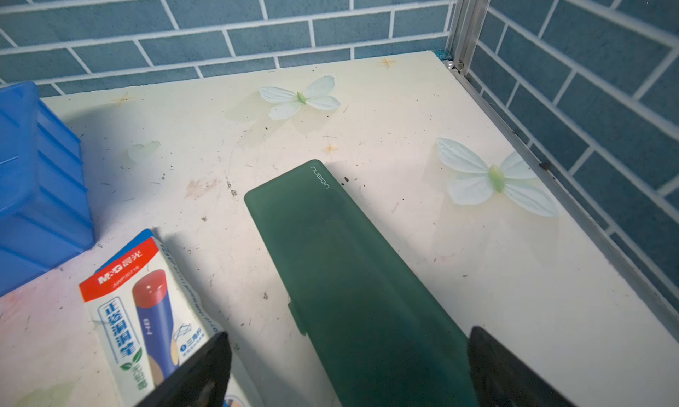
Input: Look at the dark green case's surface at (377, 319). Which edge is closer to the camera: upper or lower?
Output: lower
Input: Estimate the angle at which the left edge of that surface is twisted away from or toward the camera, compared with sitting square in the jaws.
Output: 1° away
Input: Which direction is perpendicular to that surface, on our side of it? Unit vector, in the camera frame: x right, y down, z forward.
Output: (-0.03, -0.61, -0.79)
